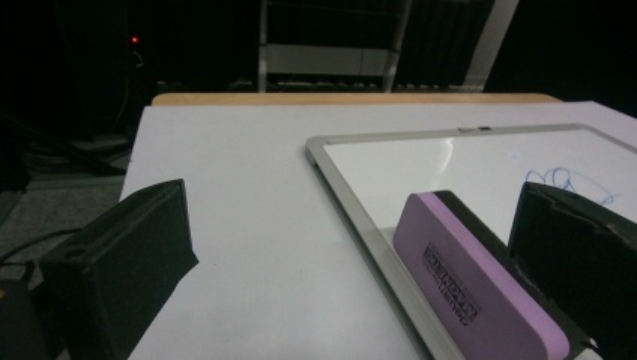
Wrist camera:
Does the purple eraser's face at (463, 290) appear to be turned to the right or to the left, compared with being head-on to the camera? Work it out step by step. Normal (right, down, forward): x=-0.94, y=0.04, z=-0.35
Result: To the left
